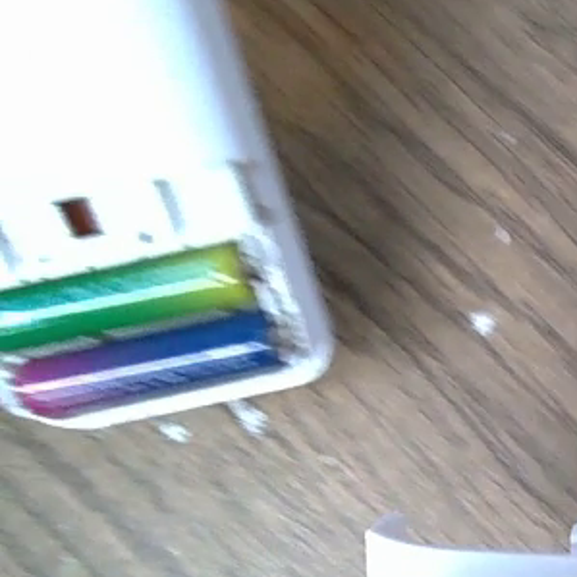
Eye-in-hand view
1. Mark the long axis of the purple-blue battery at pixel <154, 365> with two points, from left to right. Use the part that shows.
<17, 397> and <273, 337>
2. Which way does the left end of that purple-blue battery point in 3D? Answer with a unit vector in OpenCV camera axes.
(-0.91, 0.26, 0.31)
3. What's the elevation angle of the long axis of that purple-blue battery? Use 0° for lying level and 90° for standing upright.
8°
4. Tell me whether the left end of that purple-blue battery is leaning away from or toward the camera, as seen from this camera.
away from the camera
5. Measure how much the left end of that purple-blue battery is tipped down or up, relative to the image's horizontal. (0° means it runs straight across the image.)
13° down
